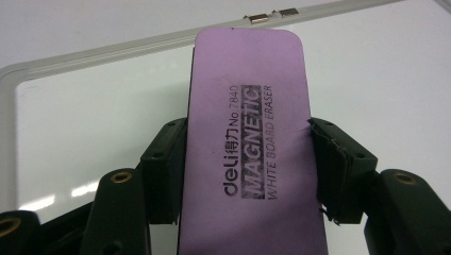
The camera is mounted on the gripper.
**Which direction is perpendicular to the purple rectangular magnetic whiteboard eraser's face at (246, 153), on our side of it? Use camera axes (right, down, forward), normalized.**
x=0.06, y=-0.36, z=-0.93

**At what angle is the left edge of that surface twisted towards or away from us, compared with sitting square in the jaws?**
4 degrees towards

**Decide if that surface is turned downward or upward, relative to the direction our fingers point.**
up

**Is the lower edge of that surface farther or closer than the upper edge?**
closer

